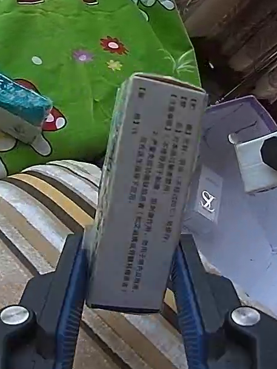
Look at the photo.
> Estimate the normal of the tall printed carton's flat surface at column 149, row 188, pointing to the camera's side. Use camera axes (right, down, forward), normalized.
[0.16, 0.12, -0.98]
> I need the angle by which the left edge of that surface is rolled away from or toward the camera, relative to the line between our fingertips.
toward by 7°
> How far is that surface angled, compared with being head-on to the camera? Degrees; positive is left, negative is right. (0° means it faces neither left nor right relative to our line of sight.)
-11
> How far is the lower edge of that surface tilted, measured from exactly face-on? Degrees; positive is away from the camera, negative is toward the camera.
8
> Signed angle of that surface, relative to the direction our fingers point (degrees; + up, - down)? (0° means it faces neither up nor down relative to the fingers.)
14
